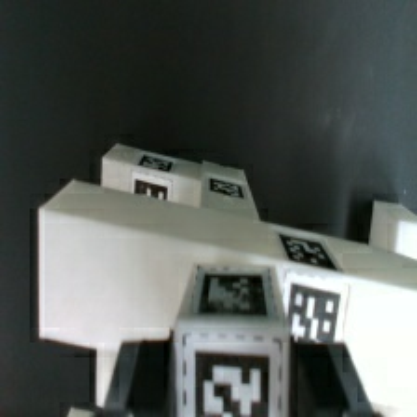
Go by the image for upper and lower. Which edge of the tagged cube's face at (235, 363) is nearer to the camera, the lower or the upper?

Upper.

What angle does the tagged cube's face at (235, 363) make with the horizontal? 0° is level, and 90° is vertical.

4 degrees.

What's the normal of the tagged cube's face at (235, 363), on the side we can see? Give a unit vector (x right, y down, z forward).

x=-0.03, y=0.20, z=-0.98

